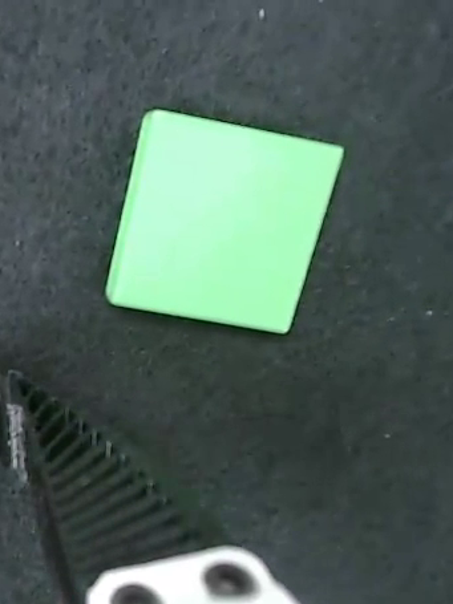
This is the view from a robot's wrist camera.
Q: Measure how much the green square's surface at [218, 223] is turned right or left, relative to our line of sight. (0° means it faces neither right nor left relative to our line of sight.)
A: 18° right
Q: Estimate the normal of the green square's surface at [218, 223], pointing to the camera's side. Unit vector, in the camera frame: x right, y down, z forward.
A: (0.32, 0.23, -0.92)
